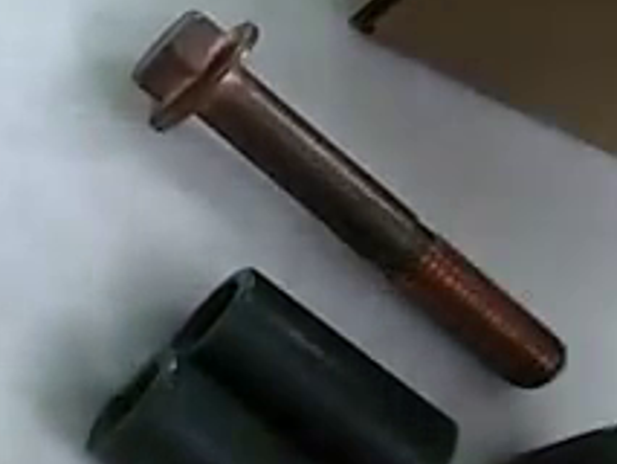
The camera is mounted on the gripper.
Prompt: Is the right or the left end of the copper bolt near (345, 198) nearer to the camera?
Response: the left end

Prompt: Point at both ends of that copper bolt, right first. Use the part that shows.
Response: (551, 378) and (159, 37)

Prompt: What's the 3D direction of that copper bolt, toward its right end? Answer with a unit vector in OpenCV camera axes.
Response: (0.69, 0.66, 0.30)

